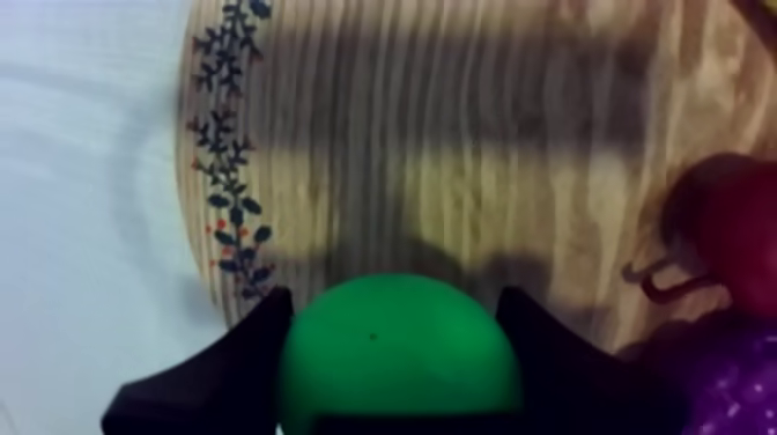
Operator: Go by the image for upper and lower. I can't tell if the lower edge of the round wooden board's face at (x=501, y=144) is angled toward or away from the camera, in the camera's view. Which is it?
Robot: away
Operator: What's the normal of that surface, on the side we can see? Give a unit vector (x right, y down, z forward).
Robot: (-0.11, 0.35, -0.93)
